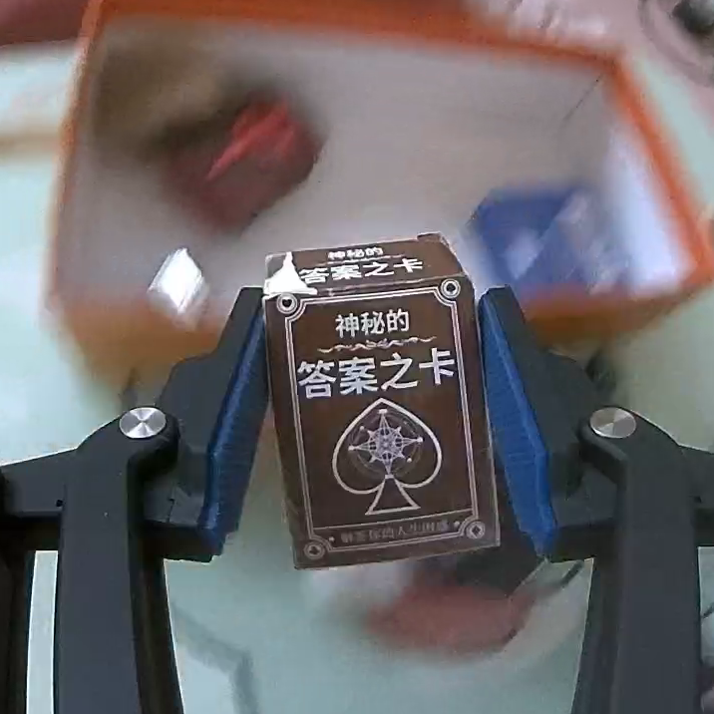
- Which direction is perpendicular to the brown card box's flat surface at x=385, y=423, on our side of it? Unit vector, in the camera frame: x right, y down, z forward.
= (0.10, -0.06, -0.99)
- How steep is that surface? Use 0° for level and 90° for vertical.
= 17 degrees
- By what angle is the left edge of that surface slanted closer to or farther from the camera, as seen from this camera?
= closer to the camera by 9 degrees
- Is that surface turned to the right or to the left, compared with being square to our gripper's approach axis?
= to the right
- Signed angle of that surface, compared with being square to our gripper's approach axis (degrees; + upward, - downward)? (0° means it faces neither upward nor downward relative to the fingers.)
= 38
